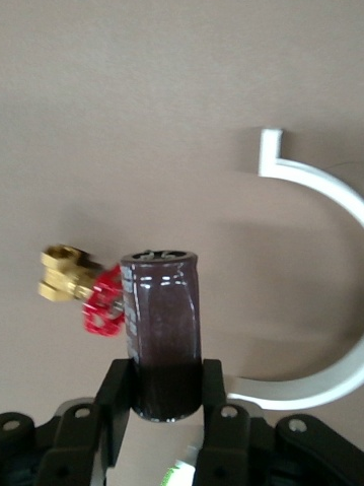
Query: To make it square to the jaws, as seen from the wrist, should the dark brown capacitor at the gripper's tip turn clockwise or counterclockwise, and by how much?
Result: turn it CW by 5°
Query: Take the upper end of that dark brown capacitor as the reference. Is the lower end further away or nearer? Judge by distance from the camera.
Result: further away
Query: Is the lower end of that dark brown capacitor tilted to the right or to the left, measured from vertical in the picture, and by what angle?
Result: right by 7°
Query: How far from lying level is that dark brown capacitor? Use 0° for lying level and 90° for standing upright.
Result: 2°
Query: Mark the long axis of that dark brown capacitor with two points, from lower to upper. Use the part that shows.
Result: (175, 420) and (153, 250)
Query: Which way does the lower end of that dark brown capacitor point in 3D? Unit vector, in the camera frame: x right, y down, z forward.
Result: x=0.11, y=0.97, z=0.22
